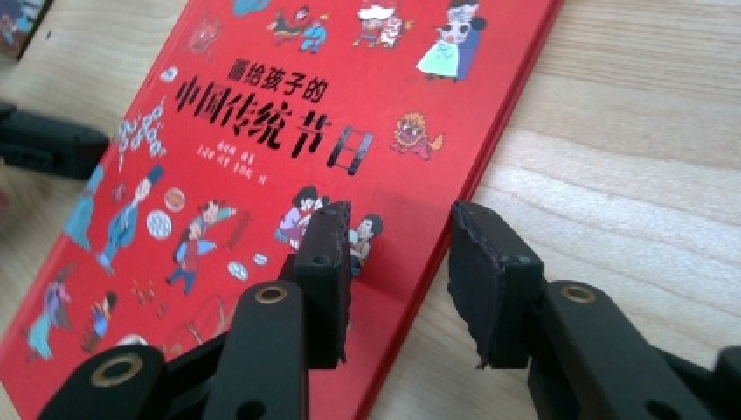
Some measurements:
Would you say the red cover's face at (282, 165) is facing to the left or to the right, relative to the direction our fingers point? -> Left.
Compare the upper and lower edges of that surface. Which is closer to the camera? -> Lower.
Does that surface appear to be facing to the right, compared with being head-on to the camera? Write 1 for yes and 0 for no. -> 0
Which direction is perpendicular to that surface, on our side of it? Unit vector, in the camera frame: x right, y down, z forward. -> x=-0.37, y=-0.25, z=-0.89
